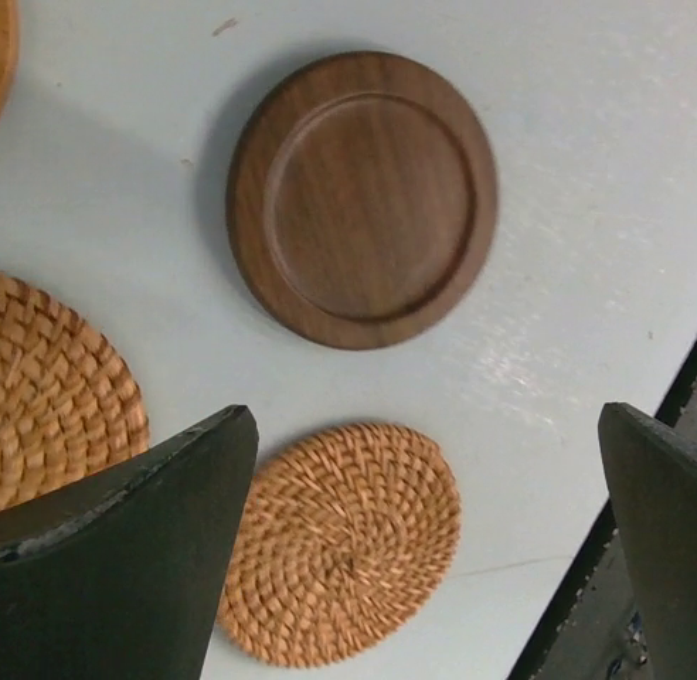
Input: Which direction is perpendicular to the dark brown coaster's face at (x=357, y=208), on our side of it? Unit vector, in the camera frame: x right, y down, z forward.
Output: (0.36, 0.31, -0.88)
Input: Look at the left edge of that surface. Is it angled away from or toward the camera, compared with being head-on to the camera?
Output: Toward
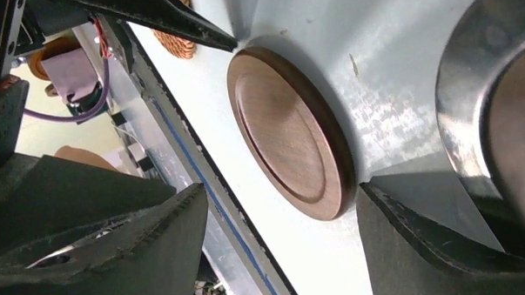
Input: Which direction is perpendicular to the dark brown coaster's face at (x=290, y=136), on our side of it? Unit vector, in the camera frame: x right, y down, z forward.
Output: (-0.80, 0.45, -0.39)
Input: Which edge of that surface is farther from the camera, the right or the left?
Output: Left
